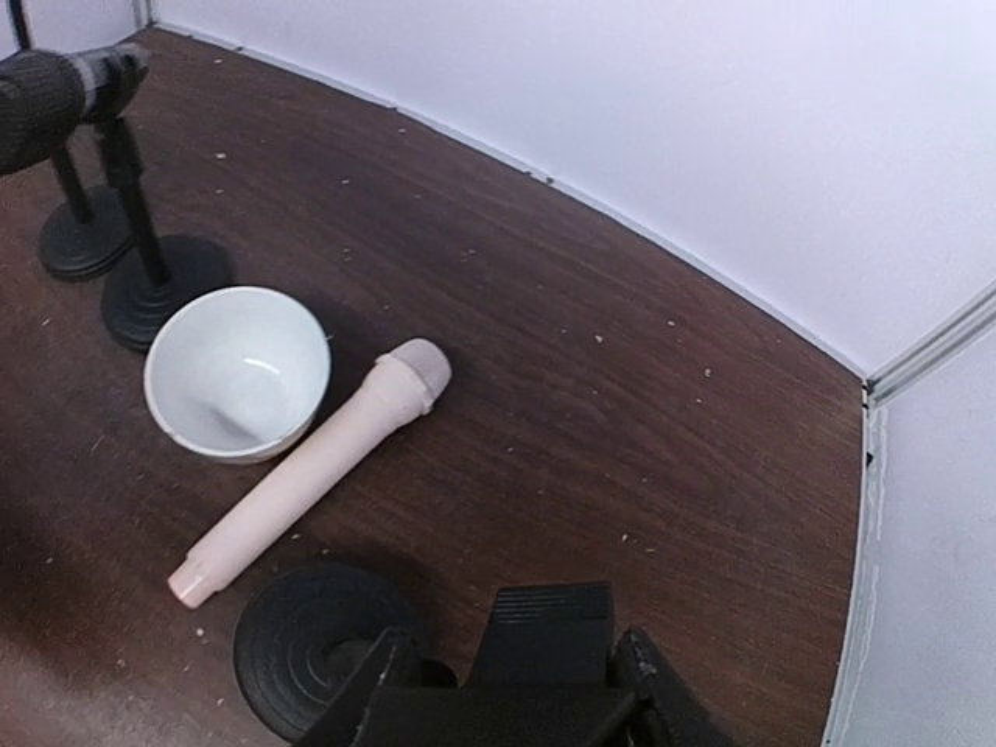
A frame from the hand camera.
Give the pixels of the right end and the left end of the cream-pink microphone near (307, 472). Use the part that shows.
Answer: (440, 350) and (179, 597)
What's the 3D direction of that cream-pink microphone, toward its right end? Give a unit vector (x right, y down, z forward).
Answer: (0.63, -0.63, 0.45)
